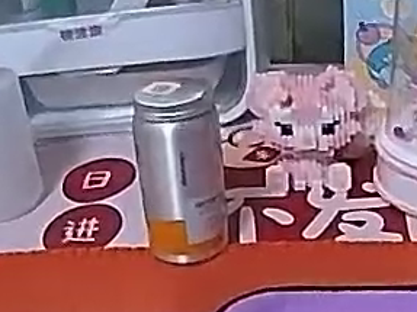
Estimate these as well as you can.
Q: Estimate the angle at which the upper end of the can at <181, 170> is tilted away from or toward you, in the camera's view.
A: Toward me by 23 degrees.
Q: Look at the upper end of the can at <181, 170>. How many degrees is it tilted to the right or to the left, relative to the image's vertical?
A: To the left by 5 degrees.
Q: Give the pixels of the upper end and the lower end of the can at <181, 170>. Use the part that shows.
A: <174, 77> and <189, 263>
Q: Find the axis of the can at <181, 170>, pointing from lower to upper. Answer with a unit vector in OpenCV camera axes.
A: [-0.06, -0.93, -0.37]
